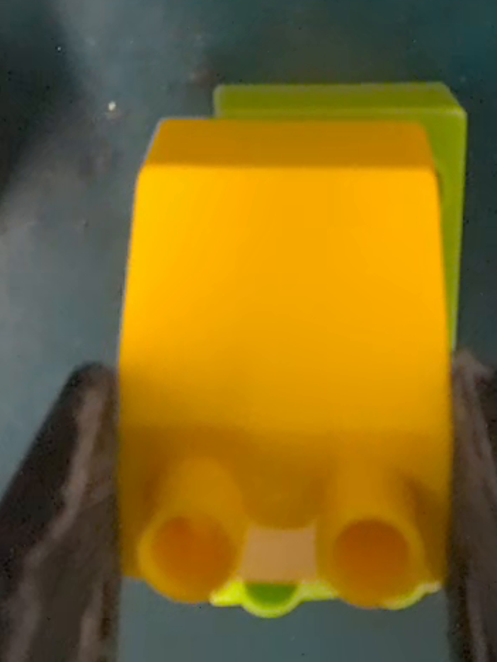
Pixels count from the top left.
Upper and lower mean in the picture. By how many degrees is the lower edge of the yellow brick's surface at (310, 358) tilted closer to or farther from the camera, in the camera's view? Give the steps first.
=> Normal (right, down, forward): (0.00, -0.03, -1.00)
Result: 1° closer to the camera.
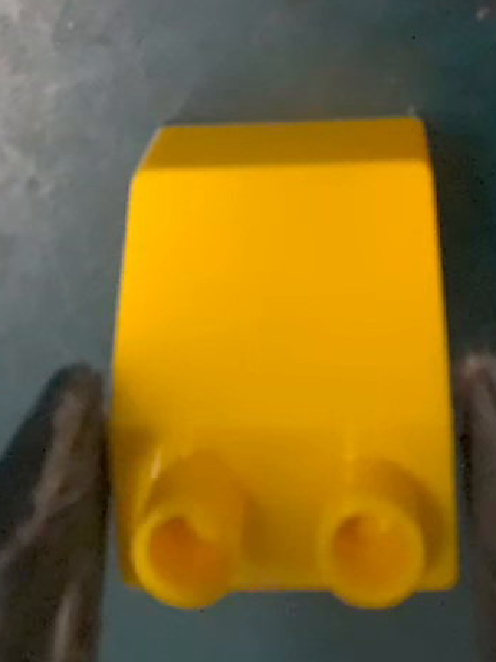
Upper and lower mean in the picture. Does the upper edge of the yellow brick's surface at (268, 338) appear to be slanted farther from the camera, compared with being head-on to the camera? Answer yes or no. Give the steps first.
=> Normal (right, down, forward): (-0.08, -0.27, -0.96)
Result: Yes.
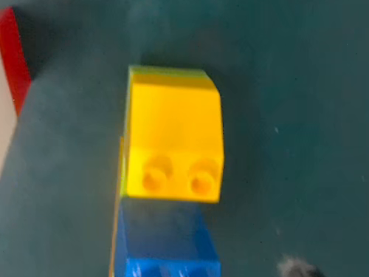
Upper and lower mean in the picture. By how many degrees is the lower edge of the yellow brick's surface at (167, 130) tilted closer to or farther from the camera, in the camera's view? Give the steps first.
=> Normal (right, down, forward): (0.25, -0.09, -0.96)
Result: 6° closer to the camera.
